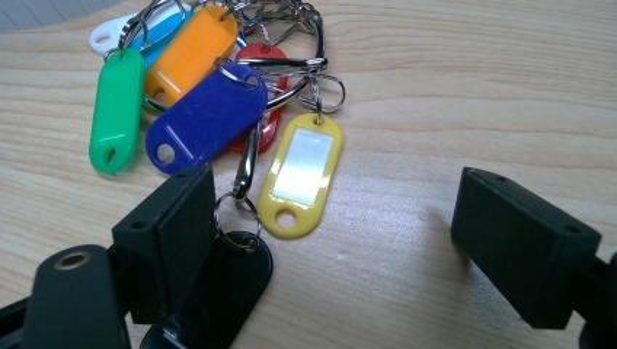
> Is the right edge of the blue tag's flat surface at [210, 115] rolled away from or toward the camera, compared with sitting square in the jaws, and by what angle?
4° toward
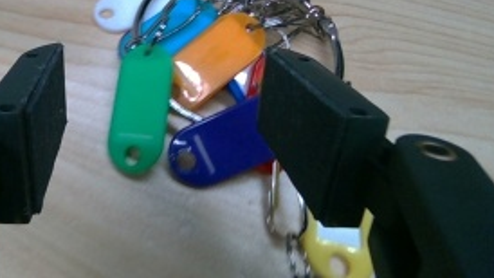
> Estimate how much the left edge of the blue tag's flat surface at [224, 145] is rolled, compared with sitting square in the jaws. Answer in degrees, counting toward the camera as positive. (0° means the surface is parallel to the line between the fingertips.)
-11
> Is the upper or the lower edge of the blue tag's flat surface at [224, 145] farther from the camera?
lower
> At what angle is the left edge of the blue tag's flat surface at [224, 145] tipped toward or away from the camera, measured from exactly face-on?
3° toward
